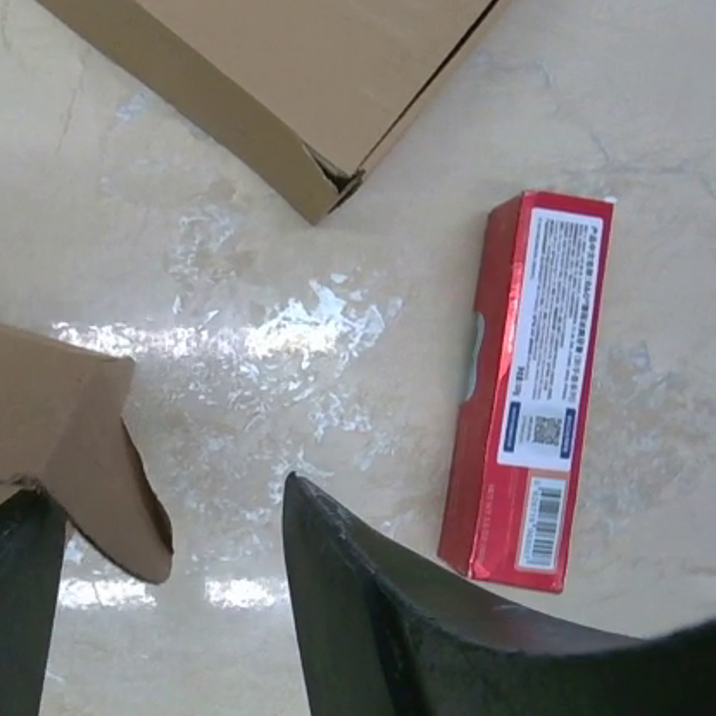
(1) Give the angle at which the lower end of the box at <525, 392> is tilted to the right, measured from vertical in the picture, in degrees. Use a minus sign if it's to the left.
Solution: -8
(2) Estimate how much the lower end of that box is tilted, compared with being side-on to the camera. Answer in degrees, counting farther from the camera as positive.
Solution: -2
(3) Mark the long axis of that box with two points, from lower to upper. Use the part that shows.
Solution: <496, 583> and <554, 194>
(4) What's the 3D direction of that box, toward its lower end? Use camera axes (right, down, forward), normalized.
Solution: x=-0.12, y=0.99, z=-0.05
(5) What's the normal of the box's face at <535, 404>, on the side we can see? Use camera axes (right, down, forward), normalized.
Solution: x=0.27, y=-0.02, z=-0.96
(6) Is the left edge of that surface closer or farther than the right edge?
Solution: Closer.
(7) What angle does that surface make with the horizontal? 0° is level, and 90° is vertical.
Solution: 2°.
